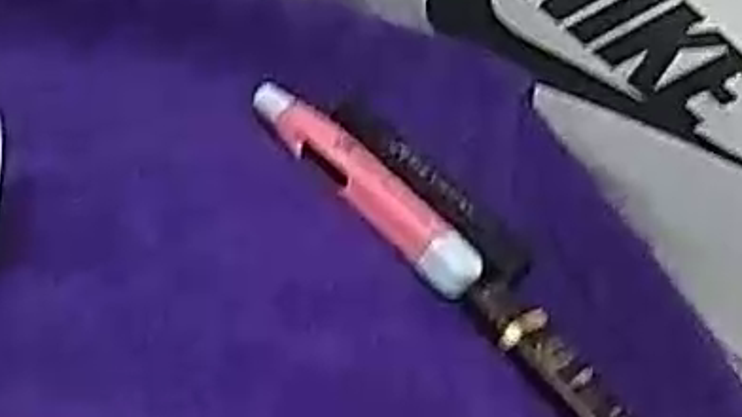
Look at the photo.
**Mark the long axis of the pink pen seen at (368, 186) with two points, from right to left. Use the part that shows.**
(474, 288) and (258, 88)

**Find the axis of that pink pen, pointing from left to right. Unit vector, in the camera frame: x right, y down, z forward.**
(0.68, 0.64, -0.34)

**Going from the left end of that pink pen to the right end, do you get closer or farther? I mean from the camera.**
Closer

